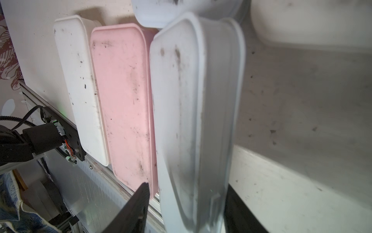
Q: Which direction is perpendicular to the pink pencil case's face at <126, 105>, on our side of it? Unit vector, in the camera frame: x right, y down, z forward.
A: x=-0.48, y=0.30, z=-0.83
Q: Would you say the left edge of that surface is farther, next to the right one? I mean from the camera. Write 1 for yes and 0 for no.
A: 1
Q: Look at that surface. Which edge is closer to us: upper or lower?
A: the upper edge
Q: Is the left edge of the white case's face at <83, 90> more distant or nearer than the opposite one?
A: more distant
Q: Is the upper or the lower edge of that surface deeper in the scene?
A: the lower edge
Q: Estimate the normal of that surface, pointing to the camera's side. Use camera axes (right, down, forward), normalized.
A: x=-0.48, y=0.30, z=-0.82
